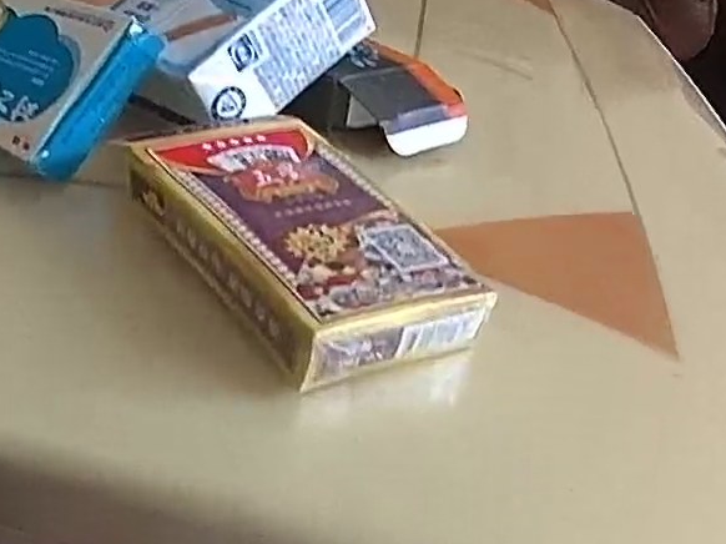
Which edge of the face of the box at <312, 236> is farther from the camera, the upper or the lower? Upper.
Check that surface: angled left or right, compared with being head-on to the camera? Right.
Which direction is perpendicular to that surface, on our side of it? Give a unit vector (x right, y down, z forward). (0.23, -0.77, -0.59)
